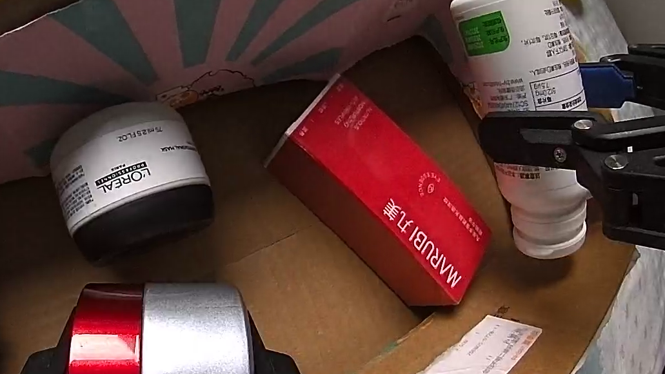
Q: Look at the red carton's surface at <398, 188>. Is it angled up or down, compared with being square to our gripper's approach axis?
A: Up.
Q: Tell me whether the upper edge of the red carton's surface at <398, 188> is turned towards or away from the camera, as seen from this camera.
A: Away from the camera.
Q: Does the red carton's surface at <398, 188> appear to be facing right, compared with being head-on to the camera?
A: Yes.
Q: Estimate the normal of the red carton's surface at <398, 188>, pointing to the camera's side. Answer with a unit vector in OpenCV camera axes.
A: [0.38, -0.26, -0.89]
